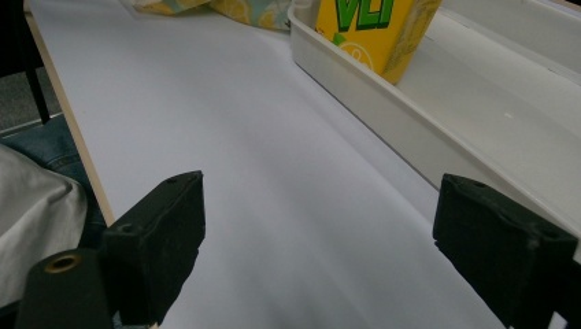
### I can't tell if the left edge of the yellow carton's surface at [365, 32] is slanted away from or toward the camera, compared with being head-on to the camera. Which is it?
Away.

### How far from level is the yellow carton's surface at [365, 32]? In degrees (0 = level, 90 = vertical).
79°.

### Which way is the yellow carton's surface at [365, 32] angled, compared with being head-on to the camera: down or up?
Down.

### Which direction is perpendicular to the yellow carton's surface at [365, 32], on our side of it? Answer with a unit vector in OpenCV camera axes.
[-0.61, 0.48, -0.63]

